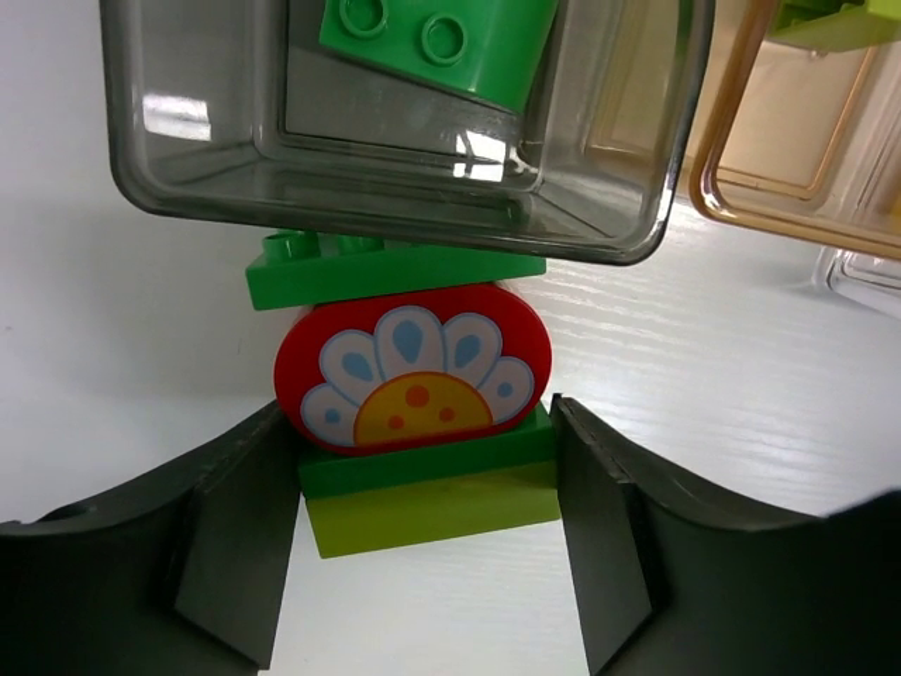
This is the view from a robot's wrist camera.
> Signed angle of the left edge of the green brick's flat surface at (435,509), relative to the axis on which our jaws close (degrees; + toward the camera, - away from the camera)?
4
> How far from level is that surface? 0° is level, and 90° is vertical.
4 deg
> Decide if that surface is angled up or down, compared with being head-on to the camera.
Down
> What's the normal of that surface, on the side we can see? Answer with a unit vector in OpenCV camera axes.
(0.07, 0.29, -0.95)
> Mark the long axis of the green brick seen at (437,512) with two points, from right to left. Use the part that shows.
(561,489) and (310,534)
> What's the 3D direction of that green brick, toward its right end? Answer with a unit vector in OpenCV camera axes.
(0.99, -0.17, 0.02)
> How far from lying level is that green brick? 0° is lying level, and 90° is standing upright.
1 deg
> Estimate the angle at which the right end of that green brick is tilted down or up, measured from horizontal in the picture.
10 deg up
